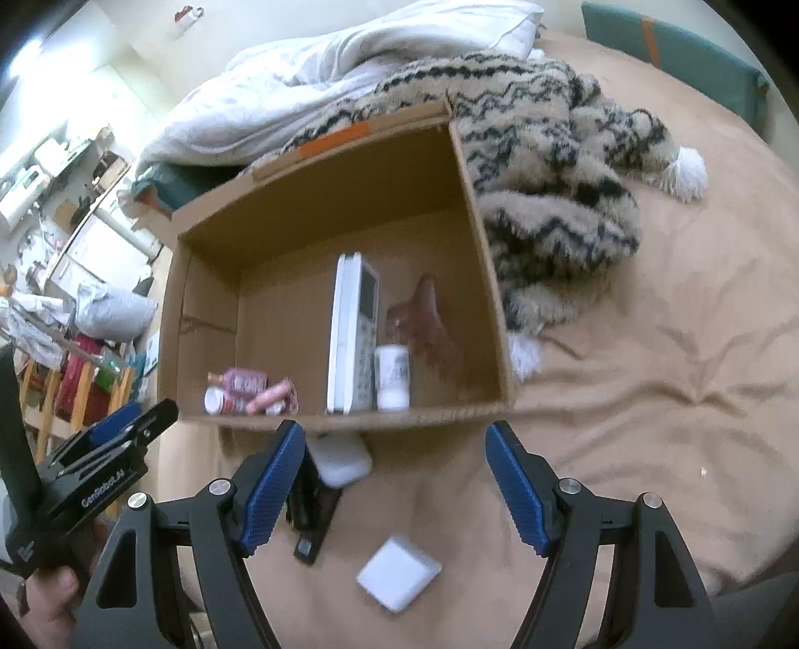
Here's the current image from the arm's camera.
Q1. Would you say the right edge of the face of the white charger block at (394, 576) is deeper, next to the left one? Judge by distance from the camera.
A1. No.

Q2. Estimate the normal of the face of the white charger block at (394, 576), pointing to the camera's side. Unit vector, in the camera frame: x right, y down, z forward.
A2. x=-0.29, y=-0.57, z=-0.77

